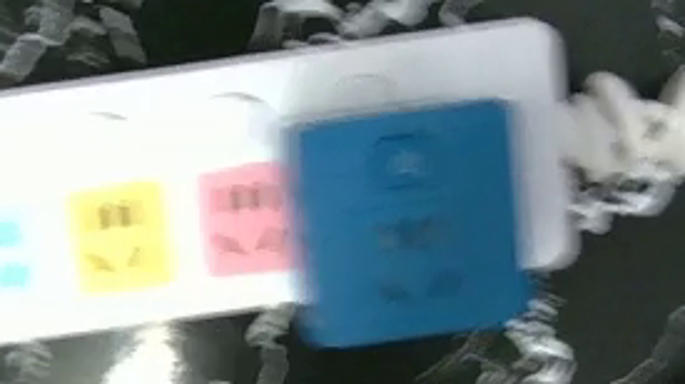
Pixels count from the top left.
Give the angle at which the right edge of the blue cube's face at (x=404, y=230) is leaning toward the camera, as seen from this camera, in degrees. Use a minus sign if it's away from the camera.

-8

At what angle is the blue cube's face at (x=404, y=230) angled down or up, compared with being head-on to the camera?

7 deg down

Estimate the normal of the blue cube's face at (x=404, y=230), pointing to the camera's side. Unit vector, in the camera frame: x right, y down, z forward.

(0.08, 0.08, -0.99)

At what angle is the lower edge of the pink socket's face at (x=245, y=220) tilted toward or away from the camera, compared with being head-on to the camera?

7 deg away from the camera

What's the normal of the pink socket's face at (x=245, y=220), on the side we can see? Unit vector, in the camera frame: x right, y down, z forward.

(0.11, 0.09, -0.99)

